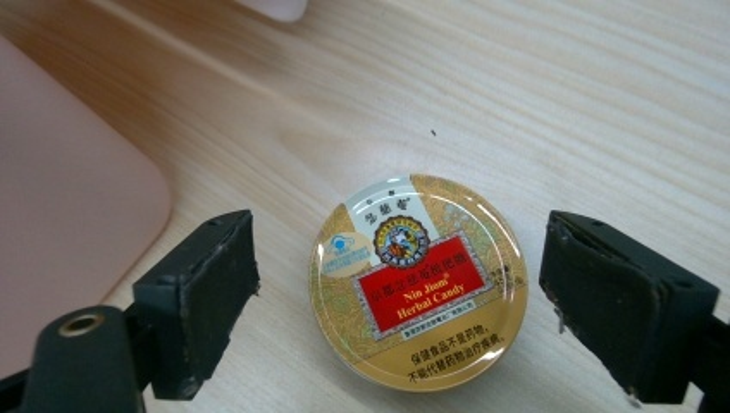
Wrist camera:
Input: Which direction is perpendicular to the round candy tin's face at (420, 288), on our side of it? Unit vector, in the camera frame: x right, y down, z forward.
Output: x=-0.04, y=-0.33, z=-0.94
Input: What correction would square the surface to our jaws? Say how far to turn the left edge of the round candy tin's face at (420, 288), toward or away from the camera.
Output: turn it toward the camera by 3°
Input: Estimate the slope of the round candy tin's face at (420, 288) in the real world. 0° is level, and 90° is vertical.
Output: 1°
